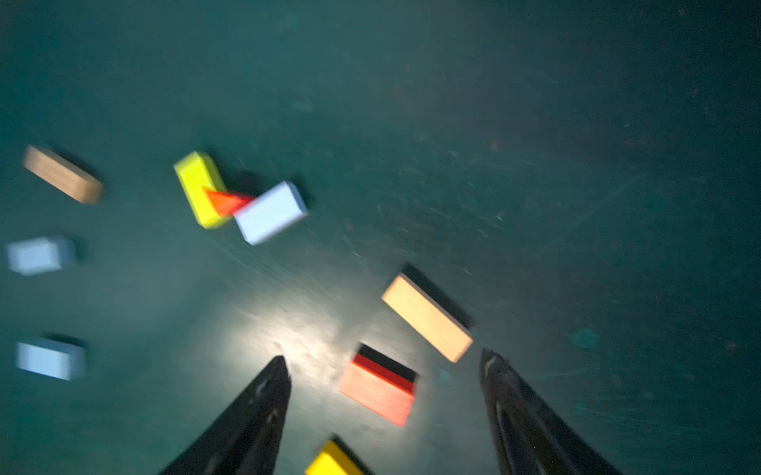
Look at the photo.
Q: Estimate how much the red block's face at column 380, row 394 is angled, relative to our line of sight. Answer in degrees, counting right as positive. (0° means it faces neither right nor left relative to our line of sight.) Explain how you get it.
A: Normal (right, down, forward): [-0.20, 0.04, -0.98]
Result: -13
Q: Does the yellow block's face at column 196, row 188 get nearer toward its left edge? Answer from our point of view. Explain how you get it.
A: Normal (right, down, forward): [-0.18, 0.03, -0.98]
Result: No
